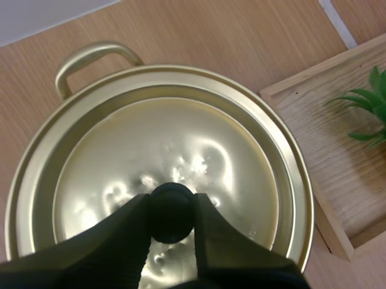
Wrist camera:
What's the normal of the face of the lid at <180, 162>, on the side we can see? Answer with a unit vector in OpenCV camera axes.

[0.06, -0.05, -1.00]

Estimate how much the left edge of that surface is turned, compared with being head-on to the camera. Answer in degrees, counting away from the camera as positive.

-1

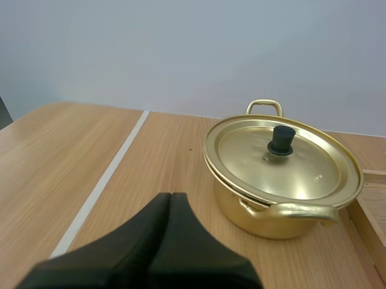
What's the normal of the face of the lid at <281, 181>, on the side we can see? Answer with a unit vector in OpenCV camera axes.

[0.05, -0.82, -0.57]

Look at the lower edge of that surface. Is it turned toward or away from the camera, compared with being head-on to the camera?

Toward.

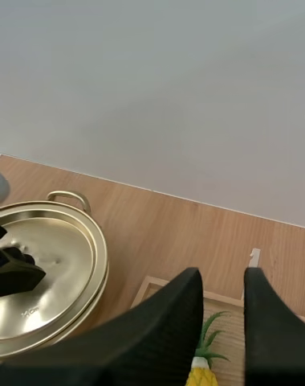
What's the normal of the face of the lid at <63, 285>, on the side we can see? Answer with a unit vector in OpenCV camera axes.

[-0.08, -0.63, -0.77]

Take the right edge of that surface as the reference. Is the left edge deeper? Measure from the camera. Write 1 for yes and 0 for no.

1

